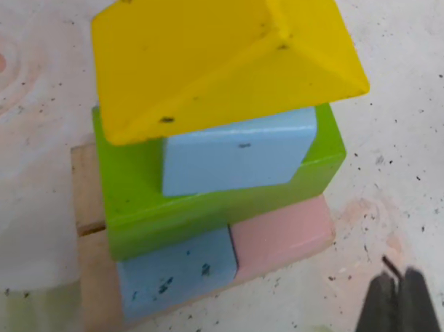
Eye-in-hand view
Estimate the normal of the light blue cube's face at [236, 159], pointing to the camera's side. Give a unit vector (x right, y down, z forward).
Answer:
x=0.12, y=0.91, z=-0.39
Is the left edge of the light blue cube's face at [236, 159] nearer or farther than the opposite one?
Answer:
Nearer
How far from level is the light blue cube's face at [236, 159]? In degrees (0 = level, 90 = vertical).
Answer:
89°
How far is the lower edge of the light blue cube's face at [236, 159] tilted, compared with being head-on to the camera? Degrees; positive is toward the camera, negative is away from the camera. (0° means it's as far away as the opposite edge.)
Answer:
-66
